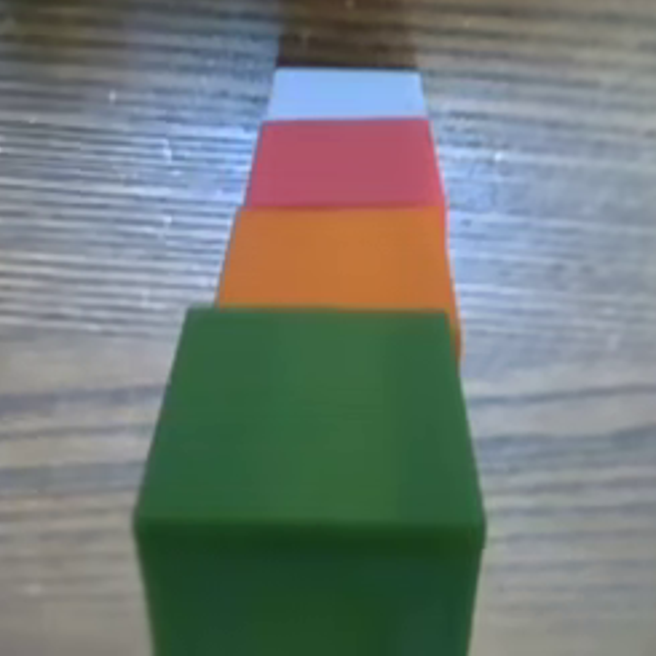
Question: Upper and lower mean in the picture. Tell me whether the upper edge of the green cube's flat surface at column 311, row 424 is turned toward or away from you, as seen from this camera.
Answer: away

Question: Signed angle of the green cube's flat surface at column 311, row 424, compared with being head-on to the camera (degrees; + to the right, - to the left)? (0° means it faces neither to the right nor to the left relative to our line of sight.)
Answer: -2

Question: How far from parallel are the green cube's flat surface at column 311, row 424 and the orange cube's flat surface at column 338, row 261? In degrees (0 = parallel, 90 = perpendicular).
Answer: 2 degrees

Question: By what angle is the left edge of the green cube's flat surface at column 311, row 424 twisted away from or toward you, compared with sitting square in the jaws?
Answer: away by 1 degree

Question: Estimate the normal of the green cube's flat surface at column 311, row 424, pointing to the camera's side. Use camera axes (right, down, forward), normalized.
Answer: x=-0.01, y=-0.80, z=-0.60

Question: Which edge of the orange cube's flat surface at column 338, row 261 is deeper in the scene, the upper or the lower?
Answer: upper

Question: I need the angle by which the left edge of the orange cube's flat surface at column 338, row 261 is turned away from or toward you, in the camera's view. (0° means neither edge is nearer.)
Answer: toward by 1 degree

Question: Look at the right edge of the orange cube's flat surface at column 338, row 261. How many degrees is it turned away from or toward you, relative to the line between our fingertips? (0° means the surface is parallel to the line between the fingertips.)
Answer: 0 degrees

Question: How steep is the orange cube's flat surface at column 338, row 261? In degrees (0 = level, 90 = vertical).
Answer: 88 degrees

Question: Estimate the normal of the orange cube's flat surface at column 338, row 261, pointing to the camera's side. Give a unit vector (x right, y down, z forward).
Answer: x=0.01, y=-0.78, z=-0.63

